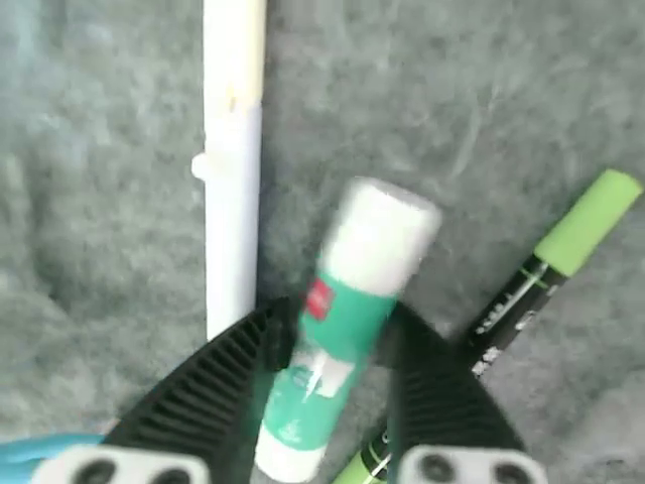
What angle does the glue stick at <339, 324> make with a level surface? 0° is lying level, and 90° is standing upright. 0°
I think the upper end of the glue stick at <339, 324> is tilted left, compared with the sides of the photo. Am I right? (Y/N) N
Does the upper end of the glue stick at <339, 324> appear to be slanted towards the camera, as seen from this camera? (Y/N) Y
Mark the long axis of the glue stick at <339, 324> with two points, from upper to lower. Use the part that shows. <397, 187> and <275, 479>
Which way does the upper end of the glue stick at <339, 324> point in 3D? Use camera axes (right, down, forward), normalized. [0.33, -0.88, -0.33]
